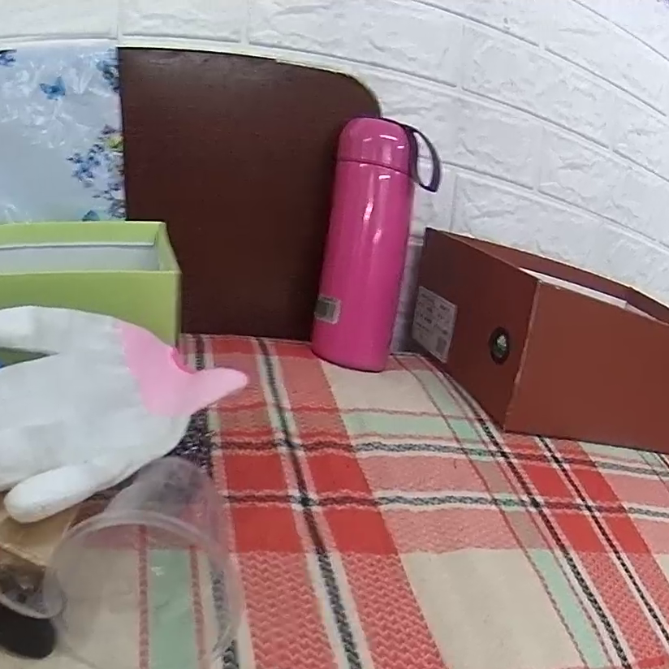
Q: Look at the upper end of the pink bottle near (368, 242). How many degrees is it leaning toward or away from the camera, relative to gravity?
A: 14 degrees away
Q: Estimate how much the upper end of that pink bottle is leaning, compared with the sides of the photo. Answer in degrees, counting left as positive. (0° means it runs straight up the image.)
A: -8
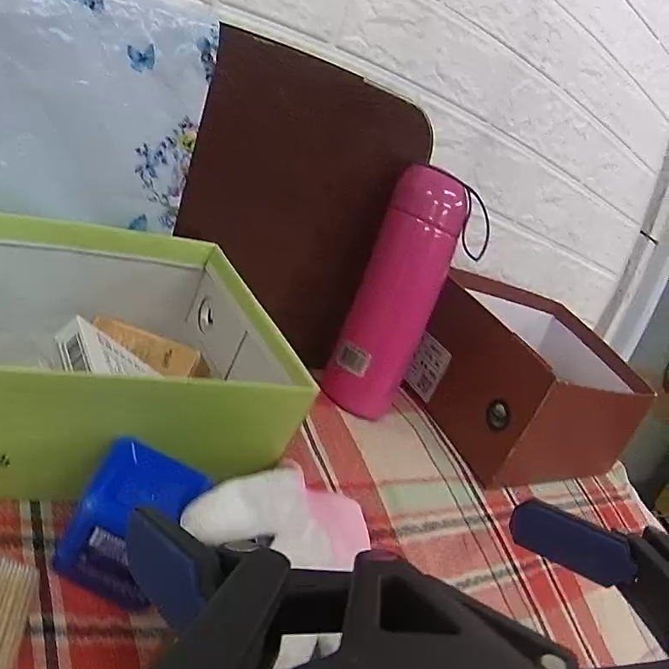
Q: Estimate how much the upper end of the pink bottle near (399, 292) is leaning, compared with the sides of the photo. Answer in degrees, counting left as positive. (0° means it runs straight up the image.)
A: -20
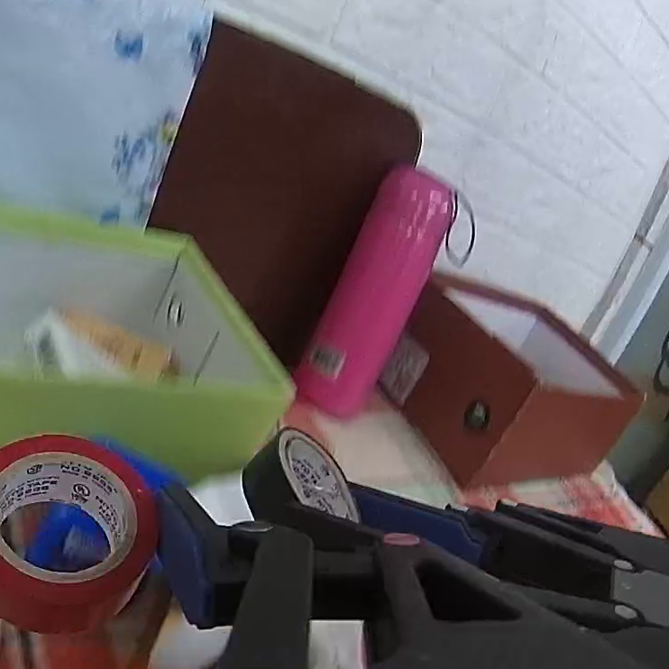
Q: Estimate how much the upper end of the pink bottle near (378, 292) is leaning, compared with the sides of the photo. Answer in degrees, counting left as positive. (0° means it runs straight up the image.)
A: -26
